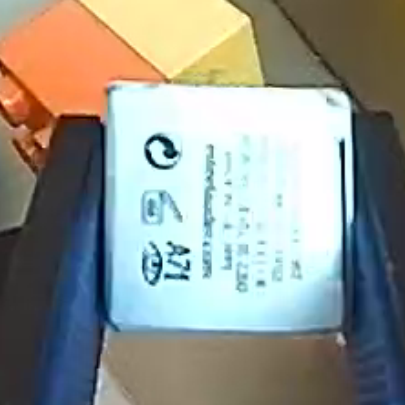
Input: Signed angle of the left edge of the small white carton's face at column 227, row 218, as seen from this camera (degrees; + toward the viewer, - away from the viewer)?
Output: 0
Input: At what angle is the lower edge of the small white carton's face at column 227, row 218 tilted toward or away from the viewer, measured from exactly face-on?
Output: 7 deg toward.
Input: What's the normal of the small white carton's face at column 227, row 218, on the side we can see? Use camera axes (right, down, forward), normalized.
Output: x=-0.03, y=-0.14, z=-0.99
